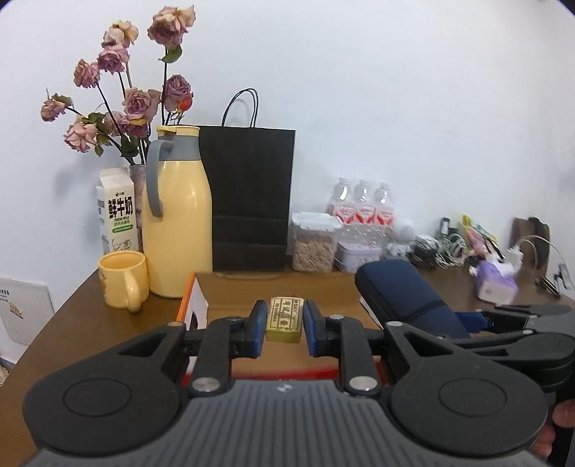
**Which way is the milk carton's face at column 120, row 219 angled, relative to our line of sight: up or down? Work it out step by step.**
Normal (right, down, forward): (0.79, 0.21, -0.57)
Result: Down

